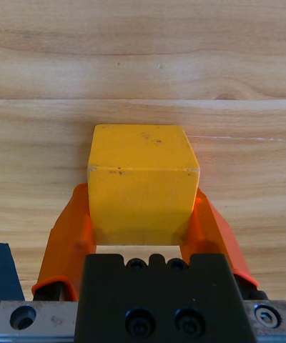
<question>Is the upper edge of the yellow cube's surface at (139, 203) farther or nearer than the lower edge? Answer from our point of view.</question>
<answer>nearer</answer>
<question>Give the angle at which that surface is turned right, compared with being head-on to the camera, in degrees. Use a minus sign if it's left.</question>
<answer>4</answer>
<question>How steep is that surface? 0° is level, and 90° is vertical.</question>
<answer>1°</answer>
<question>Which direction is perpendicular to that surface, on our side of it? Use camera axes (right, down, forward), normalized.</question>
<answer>x=0.07, y=0.52, z=-0.85</answer>
